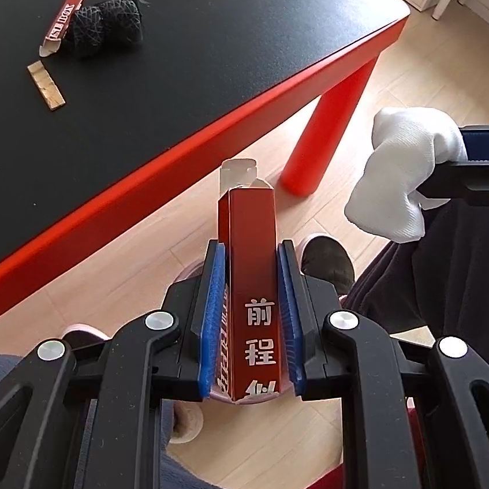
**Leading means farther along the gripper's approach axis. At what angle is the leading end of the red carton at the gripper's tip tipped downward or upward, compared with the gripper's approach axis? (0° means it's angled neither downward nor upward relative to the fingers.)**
47 degrees up

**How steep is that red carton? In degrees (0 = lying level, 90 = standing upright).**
4 degrees

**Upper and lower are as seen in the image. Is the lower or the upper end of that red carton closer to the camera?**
lower

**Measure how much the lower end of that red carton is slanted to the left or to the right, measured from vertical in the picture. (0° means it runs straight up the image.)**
3 degrees right

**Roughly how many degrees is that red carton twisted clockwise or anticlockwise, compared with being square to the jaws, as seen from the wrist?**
4 degrees anticlockwise

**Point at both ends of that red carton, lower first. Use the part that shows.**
256,403 and 245,158

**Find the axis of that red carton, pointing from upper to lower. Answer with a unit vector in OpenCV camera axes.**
x=0.04, y=0.96, z=-0.27

